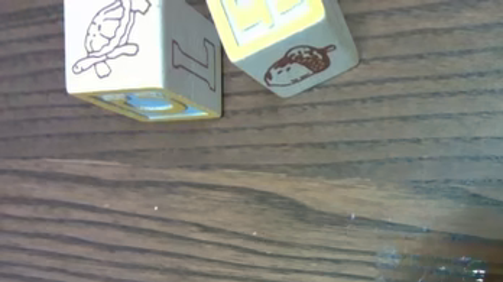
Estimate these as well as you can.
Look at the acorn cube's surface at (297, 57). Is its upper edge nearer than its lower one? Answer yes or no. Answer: Yes.
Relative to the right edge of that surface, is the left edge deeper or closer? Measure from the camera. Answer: Closer.
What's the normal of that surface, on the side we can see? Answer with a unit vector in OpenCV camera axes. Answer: [0.28, 0.87, -0.41]
